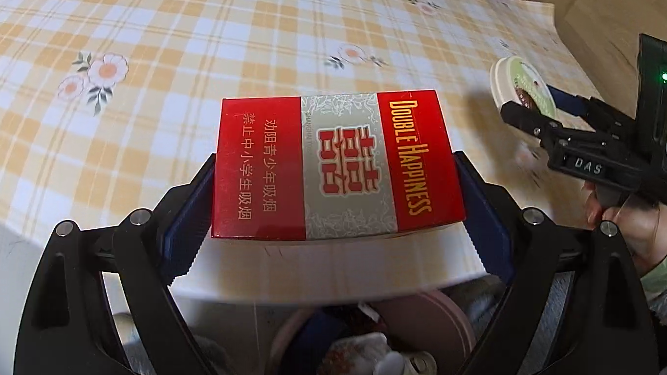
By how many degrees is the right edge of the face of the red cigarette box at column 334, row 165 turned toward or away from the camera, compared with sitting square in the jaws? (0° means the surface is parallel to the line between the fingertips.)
2° away
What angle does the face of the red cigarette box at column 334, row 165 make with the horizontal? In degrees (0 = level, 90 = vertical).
17°
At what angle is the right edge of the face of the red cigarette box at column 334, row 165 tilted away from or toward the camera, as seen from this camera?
3° away
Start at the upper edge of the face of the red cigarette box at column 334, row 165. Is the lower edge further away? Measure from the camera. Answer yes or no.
no
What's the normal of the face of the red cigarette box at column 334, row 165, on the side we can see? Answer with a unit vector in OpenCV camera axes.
[0.05, -0.24, -0.97]
